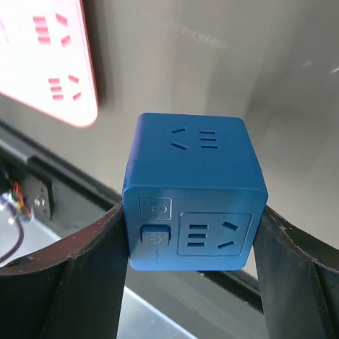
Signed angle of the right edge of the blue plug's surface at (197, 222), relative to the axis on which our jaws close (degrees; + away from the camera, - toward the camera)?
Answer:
3
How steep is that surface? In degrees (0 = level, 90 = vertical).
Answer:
33 deg.
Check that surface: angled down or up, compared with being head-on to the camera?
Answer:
Down.
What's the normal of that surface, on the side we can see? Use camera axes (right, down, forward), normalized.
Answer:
(-0.02, 0.53, -0.85)
